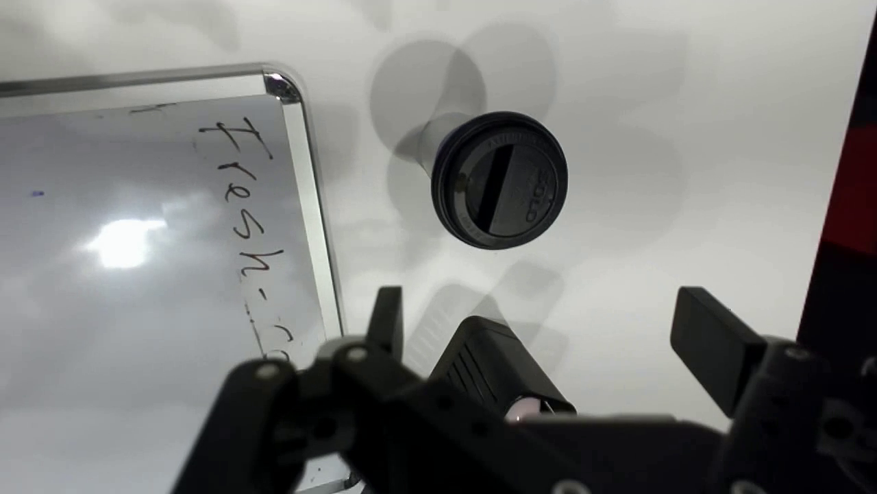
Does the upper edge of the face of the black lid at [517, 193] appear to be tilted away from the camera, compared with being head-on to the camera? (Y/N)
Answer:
N
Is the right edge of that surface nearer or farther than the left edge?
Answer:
farther
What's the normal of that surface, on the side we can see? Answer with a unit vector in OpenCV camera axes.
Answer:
[0.08, 0.41, -0.91]
